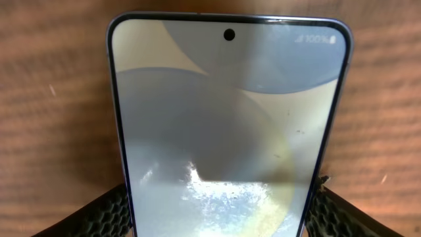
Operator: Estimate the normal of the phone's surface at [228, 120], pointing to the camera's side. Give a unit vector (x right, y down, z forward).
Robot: x=-0.02, y=0.38, z=-0.92
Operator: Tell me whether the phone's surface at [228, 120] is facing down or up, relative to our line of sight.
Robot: down
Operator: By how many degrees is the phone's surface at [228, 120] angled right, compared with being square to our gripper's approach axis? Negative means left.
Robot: -1
